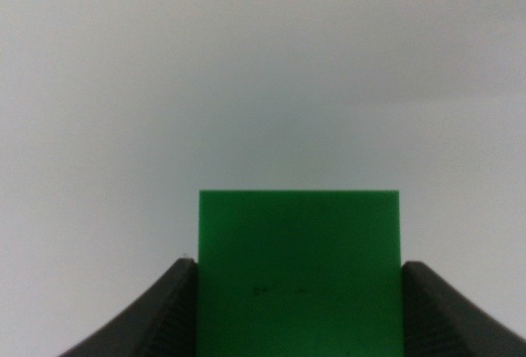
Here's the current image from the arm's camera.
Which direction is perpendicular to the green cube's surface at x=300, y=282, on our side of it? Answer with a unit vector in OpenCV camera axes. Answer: x=0.00, y=-0.20, z=-0.98
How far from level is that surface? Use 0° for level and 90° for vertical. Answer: 3°
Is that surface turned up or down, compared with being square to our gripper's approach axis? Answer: up
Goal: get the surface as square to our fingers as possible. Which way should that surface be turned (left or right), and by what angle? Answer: turn it left by 1°
